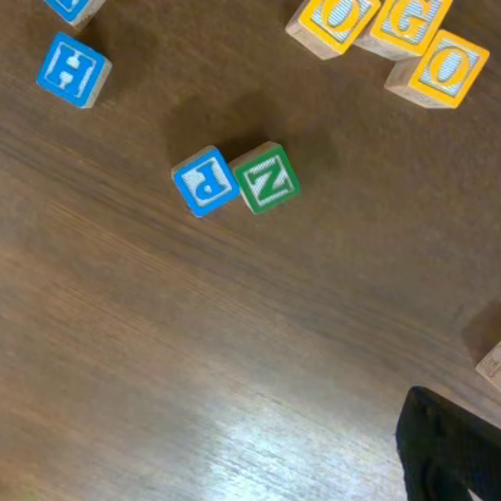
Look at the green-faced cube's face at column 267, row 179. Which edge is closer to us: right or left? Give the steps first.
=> Normal (right, down, forward): (0.14, 0.28, -0.95)
Result: left
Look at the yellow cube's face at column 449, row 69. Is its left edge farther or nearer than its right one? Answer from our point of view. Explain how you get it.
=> Normal (right, down, forward): (0.14, 0.28, -0.95)
Result: nearer
